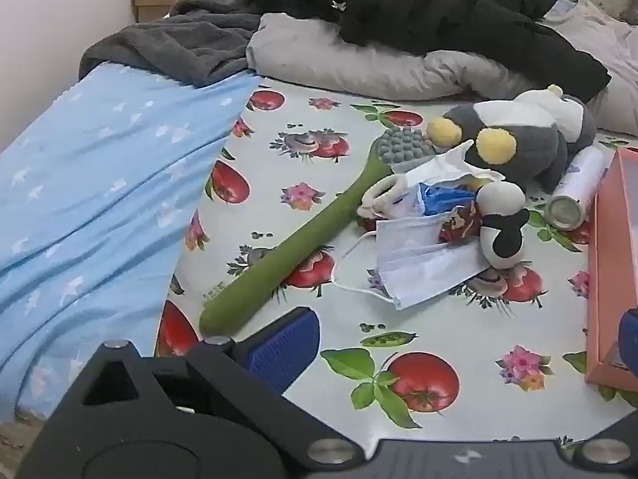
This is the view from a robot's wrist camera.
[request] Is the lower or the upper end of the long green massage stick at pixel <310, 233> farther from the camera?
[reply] upper
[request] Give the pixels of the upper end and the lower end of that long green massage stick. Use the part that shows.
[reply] <418, 129> and <208, 341>
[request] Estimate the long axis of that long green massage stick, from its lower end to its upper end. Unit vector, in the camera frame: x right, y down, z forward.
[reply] (0.56, -0.58, 0.60)
